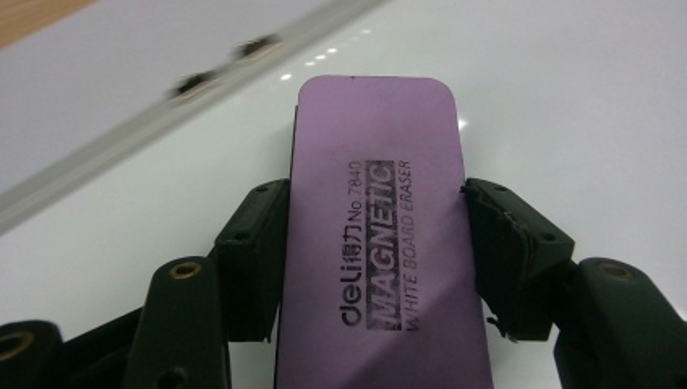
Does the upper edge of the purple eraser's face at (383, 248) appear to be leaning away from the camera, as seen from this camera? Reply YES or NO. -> YES
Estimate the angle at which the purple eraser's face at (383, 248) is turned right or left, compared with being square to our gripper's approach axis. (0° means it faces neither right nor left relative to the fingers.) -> Right by 2°.
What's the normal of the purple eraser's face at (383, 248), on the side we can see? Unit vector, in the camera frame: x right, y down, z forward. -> x=0.03, y=-0.41, z=-0.91
